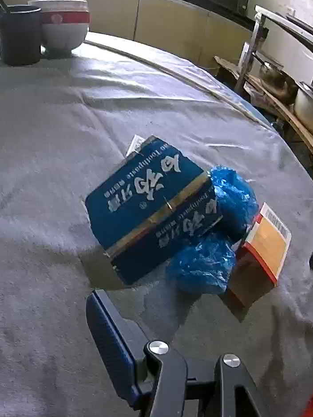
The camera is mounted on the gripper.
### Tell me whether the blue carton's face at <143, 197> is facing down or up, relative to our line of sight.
Up

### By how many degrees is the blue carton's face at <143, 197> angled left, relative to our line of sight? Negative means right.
13

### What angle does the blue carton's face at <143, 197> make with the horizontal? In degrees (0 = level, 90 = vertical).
39°

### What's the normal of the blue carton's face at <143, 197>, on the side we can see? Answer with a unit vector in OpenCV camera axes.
x=-0.16, y=-0.31, z=-0.94

